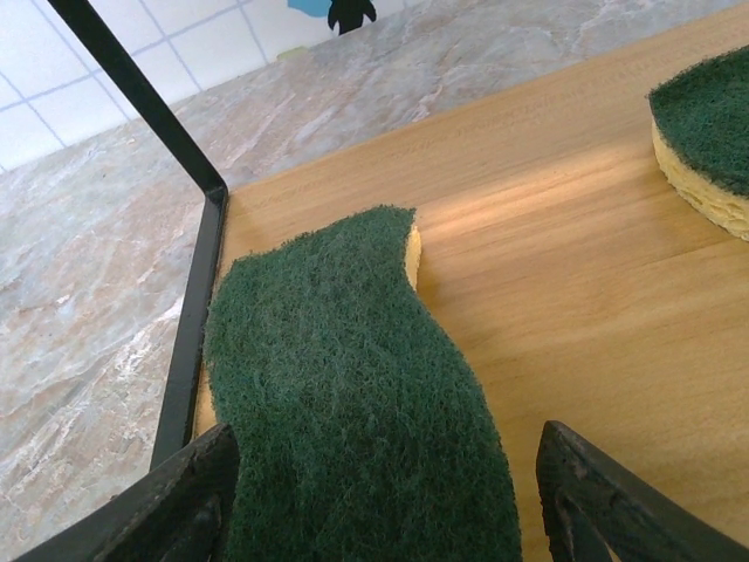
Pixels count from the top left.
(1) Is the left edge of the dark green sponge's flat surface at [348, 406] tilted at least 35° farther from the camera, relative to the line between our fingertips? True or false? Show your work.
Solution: Normal (right, down, forward): [-0.32, -0.62, -0.72]
Line between the fingertips: [1.00, -0.01, -0.03]
Result: false
